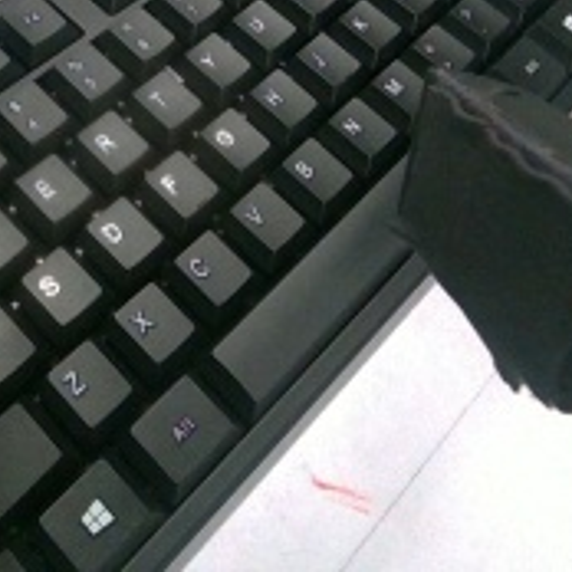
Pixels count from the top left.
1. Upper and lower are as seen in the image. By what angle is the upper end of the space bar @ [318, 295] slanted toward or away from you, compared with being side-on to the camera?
Away by 29°.
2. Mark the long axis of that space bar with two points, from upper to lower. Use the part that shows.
[414, 189] and [224, 399]
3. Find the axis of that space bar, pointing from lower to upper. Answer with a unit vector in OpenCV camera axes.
(0.60, -0.65, 0.45)
